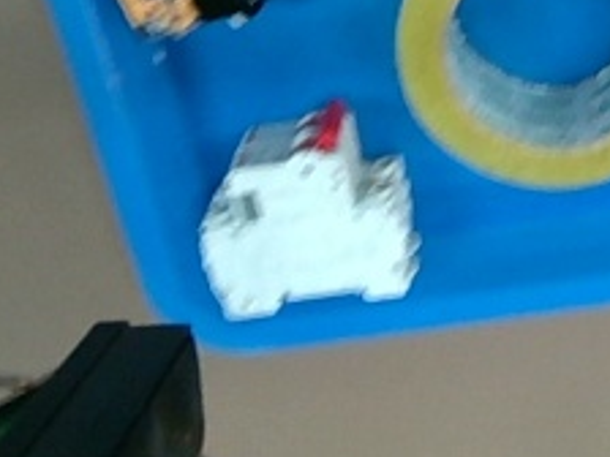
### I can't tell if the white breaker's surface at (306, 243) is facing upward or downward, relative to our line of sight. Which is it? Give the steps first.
Normal (right, down, forward): x=-0.10, y=0.51, z=-0.86
Result: down

